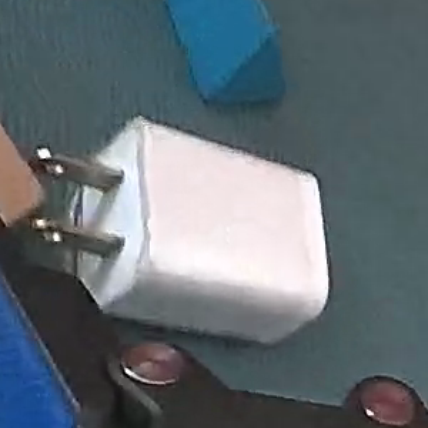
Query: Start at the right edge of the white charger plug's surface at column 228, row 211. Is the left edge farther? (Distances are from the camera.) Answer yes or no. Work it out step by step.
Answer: Normal (right, down, forward): x=0.61, y=-0.35, z=-0.71
Result: no
